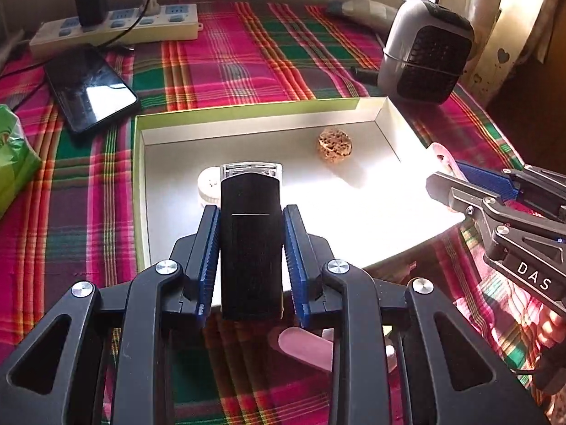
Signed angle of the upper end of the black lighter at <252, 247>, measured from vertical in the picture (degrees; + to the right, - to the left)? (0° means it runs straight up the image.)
-1
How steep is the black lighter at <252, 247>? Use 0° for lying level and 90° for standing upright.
15 degrees.
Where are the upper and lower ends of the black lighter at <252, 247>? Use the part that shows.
<250, 170> and <253, 324>
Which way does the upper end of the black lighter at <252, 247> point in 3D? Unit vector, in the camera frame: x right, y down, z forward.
[-0.05, -0.98, 0.20]
